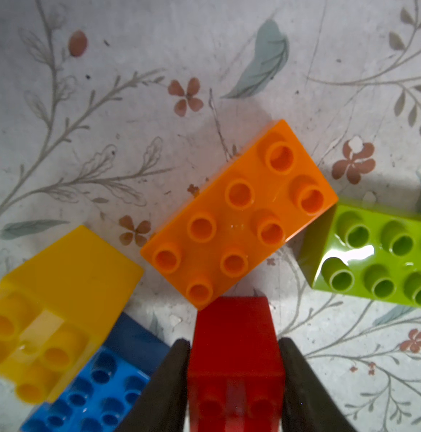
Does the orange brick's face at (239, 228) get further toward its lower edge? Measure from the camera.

yes

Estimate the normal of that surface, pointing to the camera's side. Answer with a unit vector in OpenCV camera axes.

x=-0.09, y=0.29, z=-0.95

